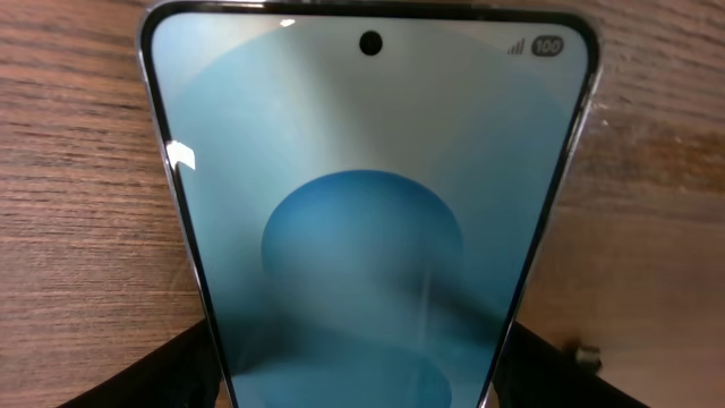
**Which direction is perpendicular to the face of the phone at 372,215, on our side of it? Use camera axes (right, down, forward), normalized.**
x=0.06, y=0.42, z=-0.90

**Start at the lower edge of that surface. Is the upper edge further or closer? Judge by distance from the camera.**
closer

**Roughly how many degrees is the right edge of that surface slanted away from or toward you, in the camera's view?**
away from me by 6°

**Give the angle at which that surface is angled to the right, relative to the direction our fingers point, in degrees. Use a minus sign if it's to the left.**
4

